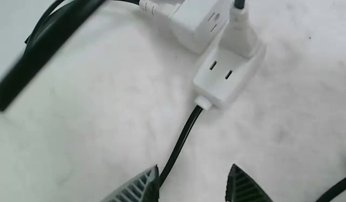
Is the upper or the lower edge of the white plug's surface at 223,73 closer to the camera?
the lower edge

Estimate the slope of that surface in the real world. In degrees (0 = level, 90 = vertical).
5 deg

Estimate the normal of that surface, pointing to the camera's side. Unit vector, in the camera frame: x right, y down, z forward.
[-0.23, -0.14, -0.96]

